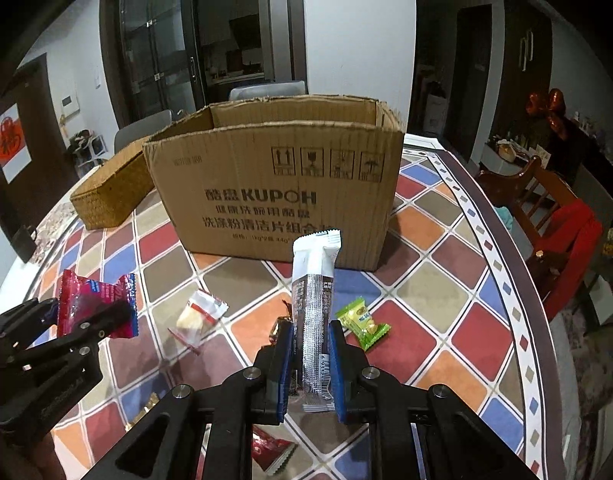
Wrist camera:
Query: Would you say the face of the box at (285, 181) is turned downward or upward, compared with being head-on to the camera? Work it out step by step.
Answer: Normal (right, down, forward): x=-0.17, y=0.70, z=-0.69
Result: Down.
